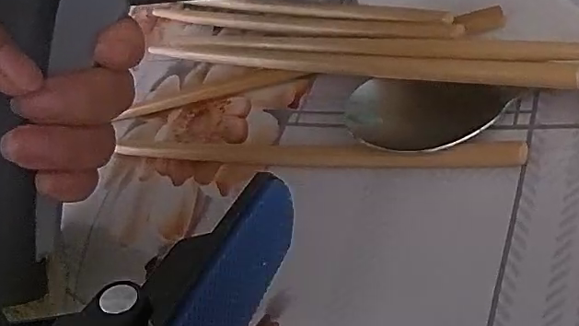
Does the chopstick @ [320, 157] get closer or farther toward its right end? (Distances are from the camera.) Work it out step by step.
Ends: right [528, 156]; left [116, 146]
Axis, left to right (right, down, forward): x=0.74, y=0.02, z=-0.67
Result: closer
